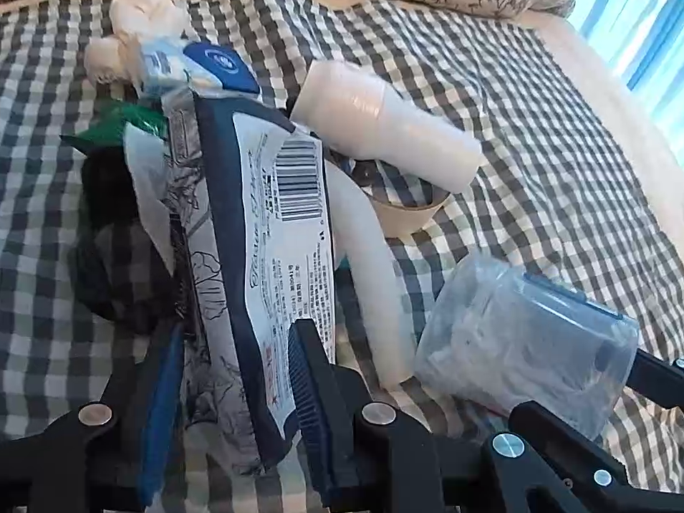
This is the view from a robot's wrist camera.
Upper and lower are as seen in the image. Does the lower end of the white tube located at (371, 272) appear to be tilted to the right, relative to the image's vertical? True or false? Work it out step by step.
Ends: lower (403, 385); upper (334, 160)
Result: true
